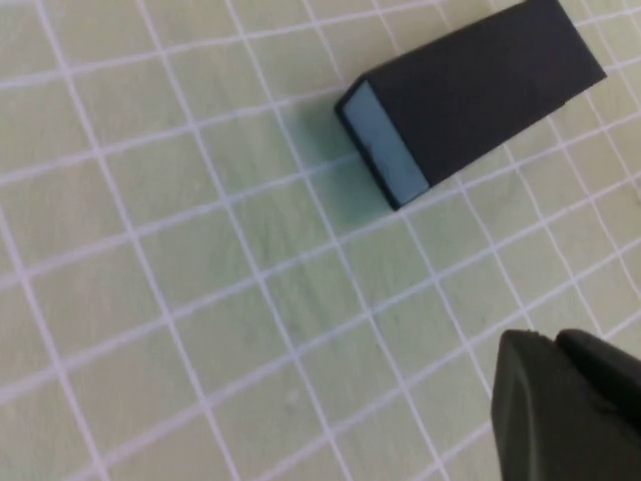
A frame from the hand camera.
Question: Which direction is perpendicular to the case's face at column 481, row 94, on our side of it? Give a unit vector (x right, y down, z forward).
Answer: x=0.37, y=-0.29, z=-0.88

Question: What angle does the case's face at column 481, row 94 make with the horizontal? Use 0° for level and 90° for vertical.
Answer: 1°

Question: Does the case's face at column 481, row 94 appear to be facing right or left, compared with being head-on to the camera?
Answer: right

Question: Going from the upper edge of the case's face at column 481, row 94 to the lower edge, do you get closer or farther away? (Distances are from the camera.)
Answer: closer

